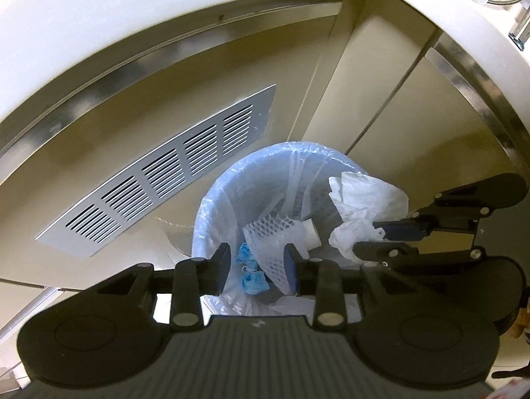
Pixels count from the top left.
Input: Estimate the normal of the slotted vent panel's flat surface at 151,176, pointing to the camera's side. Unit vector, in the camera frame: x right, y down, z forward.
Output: x=0.64, y=0.74, z=-0.19
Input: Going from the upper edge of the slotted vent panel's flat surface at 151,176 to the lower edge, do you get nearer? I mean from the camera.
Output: No
